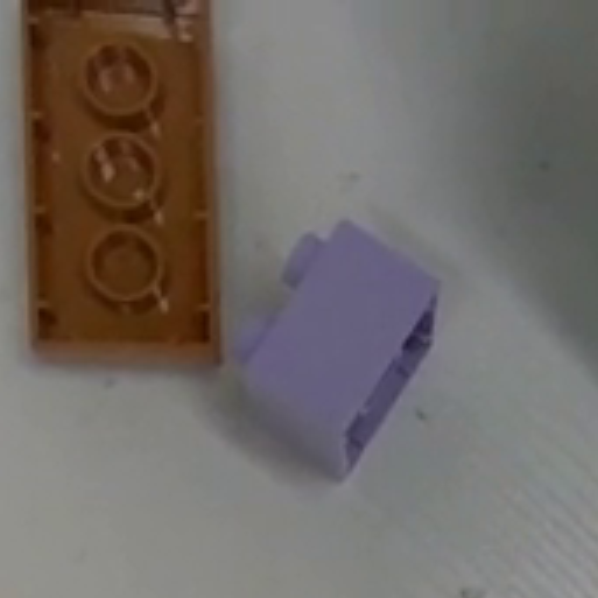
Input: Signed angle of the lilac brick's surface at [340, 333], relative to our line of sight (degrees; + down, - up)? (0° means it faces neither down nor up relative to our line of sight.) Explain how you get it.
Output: Normal (right, down, forward): (-0.03, -0.33, -0.94)
Result: -18
